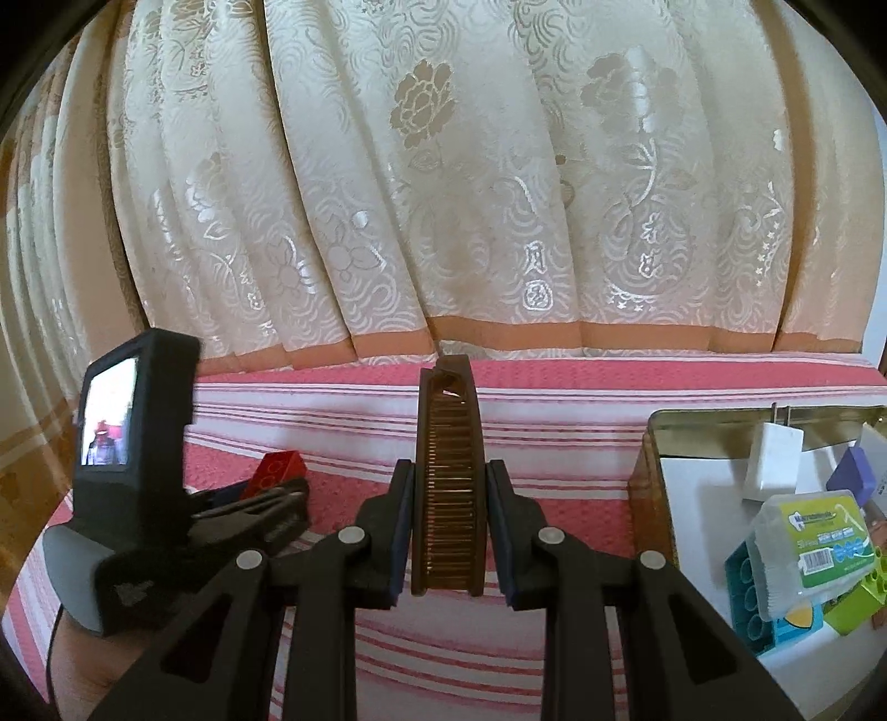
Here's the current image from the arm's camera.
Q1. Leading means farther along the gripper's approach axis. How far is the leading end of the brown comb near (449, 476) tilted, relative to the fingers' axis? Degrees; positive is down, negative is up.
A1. -35

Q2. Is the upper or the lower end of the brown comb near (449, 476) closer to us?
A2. The lower end

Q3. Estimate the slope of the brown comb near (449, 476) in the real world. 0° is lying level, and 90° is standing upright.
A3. 18 deg

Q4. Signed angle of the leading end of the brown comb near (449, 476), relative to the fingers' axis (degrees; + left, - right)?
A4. -1

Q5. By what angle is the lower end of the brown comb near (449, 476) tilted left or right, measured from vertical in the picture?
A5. 0 deg

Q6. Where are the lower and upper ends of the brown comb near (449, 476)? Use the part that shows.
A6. (448, 596) and (450, 355)

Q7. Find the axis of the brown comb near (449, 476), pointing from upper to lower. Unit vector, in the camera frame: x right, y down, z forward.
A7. [-0.02, 0.73, -0.69]

